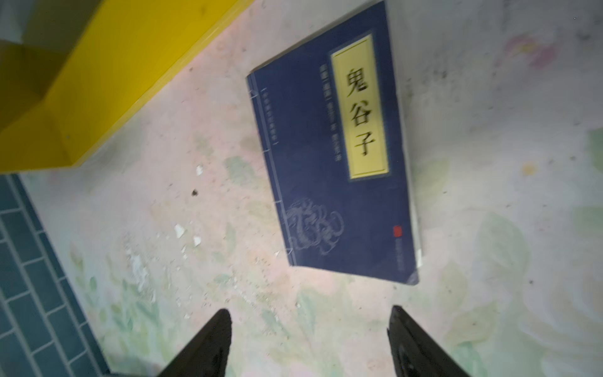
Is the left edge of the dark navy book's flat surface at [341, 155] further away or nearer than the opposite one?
Further away.
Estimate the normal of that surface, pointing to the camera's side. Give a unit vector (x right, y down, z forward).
x=-0.48, y=0.20, z=-0.85
